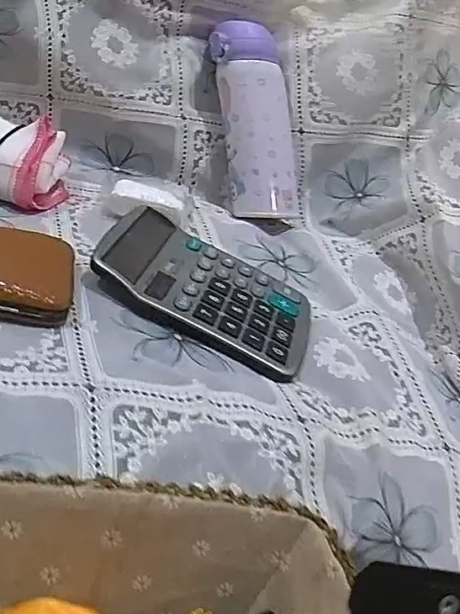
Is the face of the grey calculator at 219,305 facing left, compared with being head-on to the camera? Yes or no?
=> no
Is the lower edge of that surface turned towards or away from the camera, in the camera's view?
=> towards the camera
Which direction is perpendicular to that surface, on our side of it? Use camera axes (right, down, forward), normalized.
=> (0.40, -0.77, -0.50)
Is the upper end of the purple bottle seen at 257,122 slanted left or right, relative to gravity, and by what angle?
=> left by 27°
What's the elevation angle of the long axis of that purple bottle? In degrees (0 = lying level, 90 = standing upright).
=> 55°
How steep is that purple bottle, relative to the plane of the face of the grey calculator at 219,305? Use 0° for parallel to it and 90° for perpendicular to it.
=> 55°
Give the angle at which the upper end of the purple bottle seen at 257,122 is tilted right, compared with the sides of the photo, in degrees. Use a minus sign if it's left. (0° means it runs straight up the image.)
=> -8
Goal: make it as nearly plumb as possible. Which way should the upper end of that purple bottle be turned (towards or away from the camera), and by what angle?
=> turn it towards the camera by 25°
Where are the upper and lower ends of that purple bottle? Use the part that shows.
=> 239,20 and 268,226
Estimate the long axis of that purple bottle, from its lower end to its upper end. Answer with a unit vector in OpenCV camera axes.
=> (-0.01, -0.99, -0.12)
